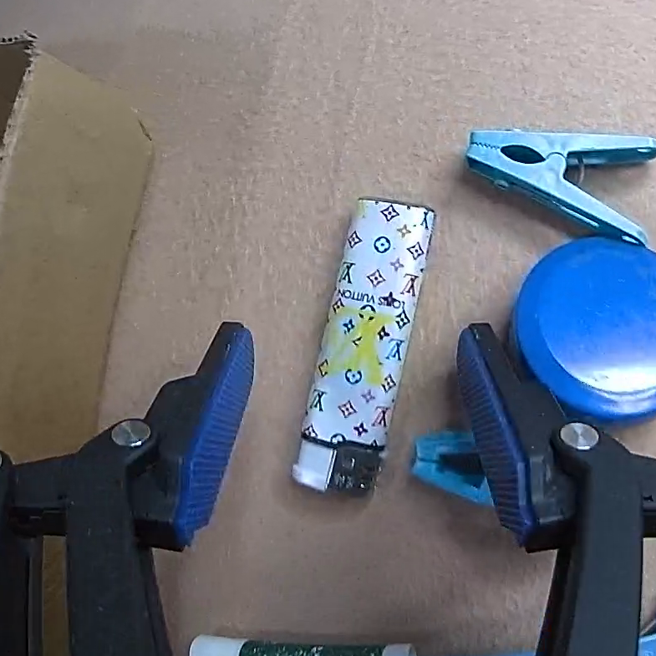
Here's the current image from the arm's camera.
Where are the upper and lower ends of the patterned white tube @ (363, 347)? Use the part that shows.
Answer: (396, 200) and (328, 492)
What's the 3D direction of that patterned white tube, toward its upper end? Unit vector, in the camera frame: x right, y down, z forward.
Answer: (0.23, -0.97, -0.04)
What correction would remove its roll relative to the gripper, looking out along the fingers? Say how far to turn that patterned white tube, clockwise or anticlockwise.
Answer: turn it 14 degrees anticlockwise
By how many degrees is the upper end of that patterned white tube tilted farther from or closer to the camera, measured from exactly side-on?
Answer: 4 degrees closer
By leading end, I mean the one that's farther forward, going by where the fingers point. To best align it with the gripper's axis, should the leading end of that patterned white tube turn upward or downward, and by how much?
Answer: turn it 63 degrees down
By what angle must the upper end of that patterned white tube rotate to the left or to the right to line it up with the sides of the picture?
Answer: turn it 13 degrees left
